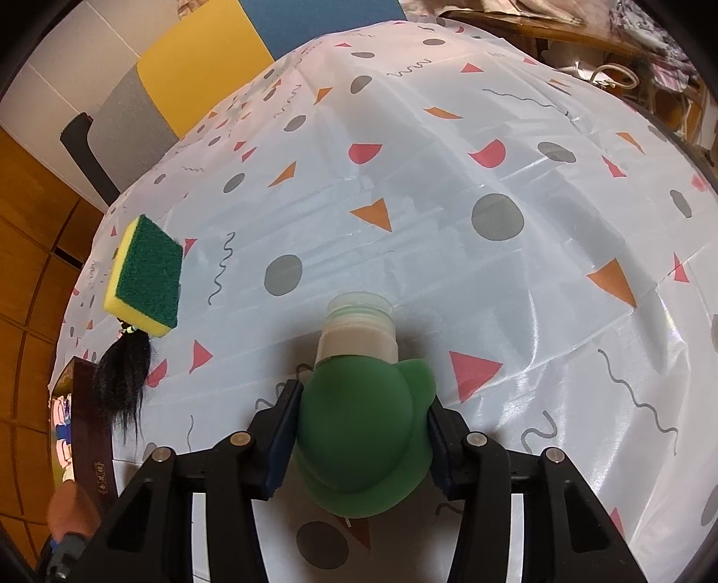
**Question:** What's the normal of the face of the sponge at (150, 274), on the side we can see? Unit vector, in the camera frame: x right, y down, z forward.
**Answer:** [0.92, -0.35, -0.16]

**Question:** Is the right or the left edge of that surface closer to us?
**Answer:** The left edge.

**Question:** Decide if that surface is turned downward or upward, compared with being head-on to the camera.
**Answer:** Up.

